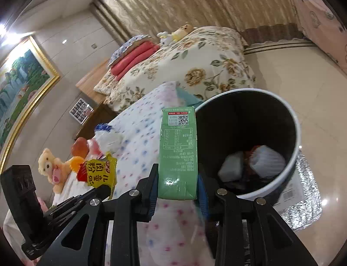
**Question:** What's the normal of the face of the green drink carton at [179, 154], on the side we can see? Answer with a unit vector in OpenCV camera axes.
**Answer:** [-0.12, -0.38, -0.91]

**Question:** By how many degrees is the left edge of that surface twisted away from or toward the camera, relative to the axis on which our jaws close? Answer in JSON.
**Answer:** {"direction": "away", "degrees": 6}

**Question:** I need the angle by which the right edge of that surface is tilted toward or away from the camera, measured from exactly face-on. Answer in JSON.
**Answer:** {"direction": "toward", "degrees": 5}

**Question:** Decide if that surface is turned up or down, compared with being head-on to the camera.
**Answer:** up

